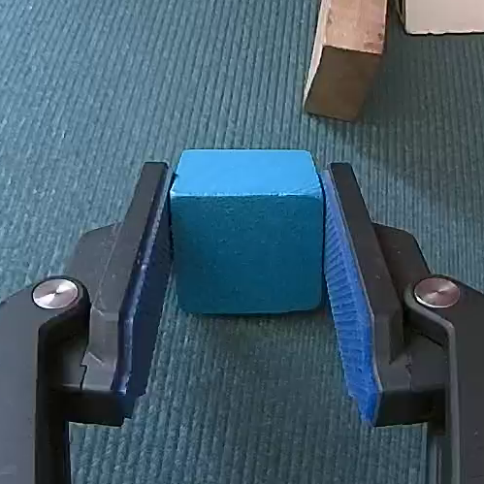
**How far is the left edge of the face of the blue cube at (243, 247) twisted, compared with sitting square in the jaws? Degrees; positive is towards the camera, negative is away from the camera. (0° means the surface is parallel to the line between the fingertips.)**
2

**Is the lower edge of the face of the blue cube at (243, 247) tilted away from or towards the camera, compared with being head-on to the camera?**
Away from the camera.

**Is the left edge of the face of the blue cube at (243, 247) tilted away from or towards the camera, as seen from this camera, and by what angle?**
2° towards the camera.

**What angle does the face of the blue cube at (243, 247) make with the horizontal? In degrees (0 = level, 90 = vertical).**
55°.

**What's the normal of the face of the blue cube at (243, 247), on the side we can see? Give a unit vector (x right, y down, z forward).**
(0.03, 0.57, -0.82)

